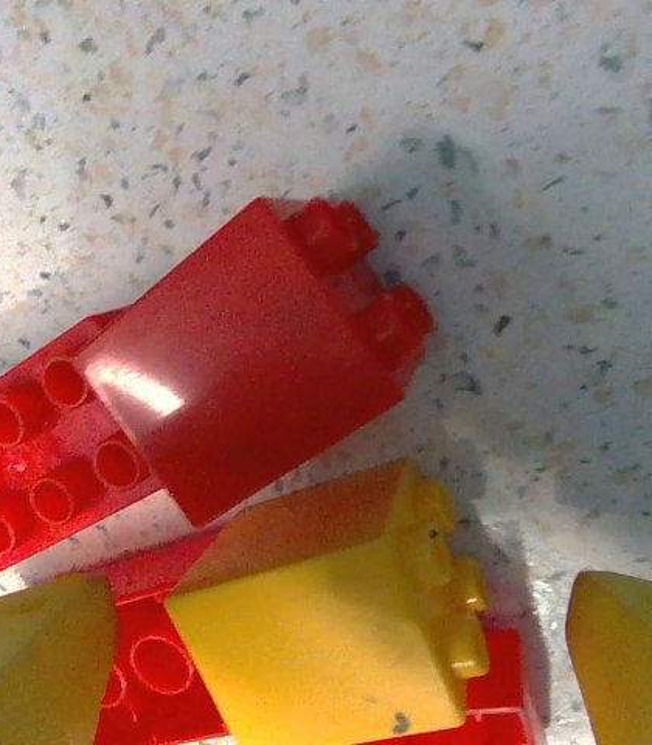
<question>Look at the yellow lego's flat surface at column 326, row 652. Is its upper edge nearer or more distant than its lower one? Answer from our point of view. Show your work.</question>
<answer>Normal (right, down, forward): [-0.20, 0.24, -0.95]
Result: Nearer.</answer>
